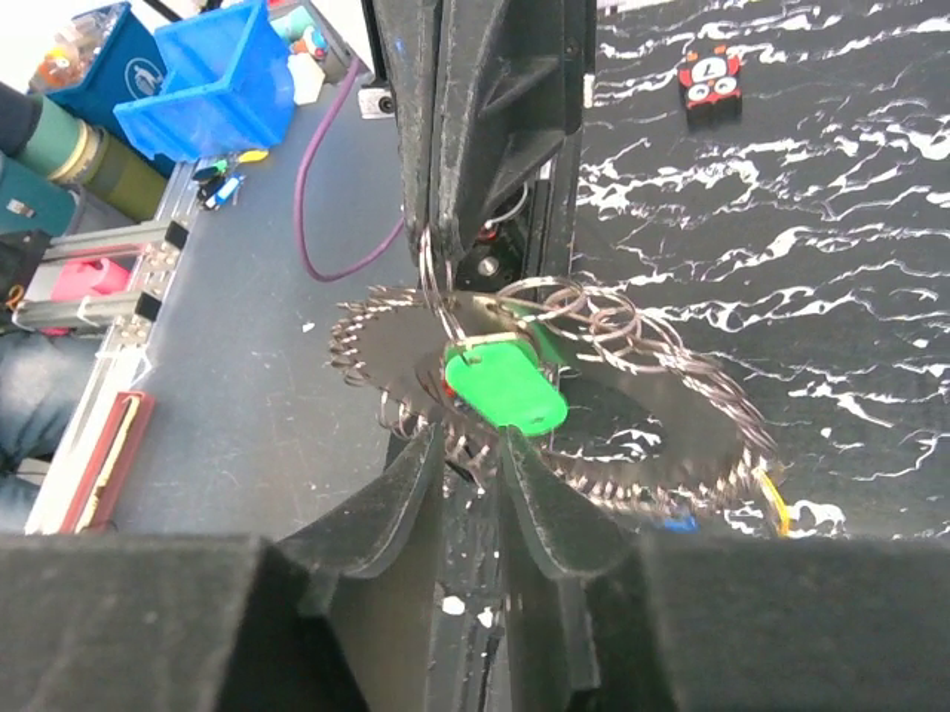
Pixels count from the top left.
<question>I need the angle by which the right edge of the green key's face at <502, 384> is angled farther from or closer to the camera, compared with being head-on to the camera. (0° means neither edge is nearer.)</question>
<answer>0°</answer>
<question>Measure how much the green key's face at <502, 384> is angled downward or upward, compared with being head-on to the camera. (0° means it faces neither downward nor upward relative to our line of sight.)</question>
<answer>down by 48°</answer>
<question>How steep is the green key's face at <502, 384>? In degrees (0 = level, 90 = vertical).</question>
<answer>71°</answer>
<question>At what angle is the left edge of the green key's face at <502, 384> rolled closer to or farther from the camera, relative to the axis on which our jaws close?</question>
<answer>farther by 2°</answer>
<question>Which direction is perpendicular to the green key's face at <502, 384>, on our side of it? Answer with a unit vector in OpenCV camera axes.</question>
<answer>(-0.04, 0.70, -0.71)</answer>
